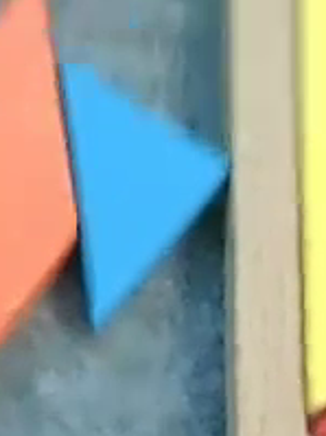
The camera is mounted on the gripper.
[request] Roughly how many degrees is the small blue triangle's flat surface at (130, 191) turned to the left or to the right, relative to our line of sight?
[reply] 3 deg right
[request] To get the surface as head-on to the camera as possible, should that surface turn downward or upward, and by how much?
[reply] Turn it 24 deg down
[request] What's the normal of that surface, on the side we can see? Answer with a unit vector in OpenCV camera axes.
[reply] x=0.08, y=-0.38, z=-0.92
